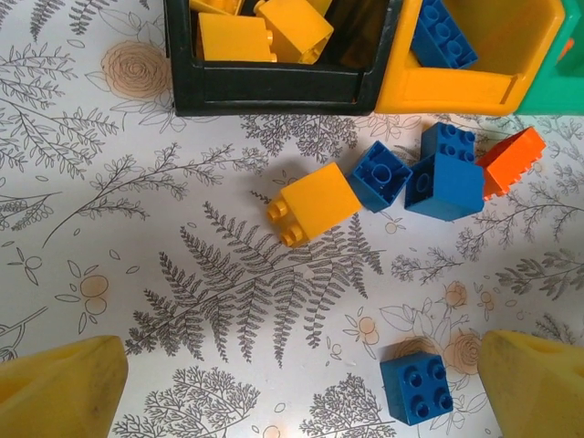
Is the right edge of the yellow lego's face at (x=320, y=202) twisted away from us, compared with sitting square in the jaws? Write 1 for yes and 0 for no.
1

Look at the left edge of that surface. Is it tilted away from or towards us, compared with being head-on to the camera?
towards

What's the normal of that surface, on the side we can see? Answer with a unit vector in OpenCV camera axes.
(0.28, -0.23, -0.93)

